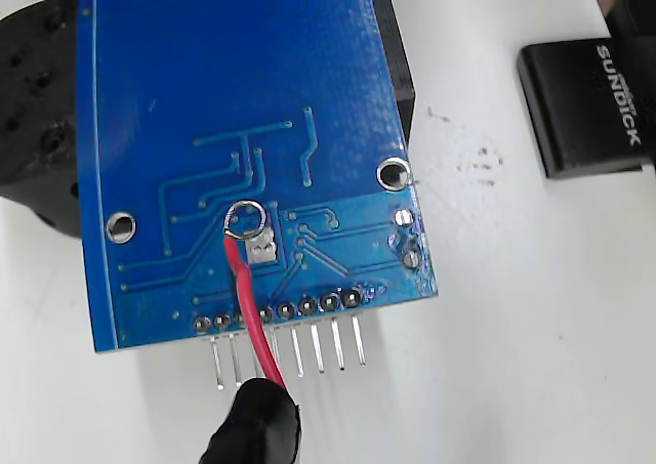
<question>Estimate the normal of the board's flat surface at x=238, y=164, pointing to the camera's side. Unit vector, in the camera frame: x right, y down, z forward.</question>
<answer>[-0.05, -0.26, -0.96]</answer>
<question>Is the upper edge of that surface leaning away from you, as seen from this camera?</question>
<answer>yes</answer>
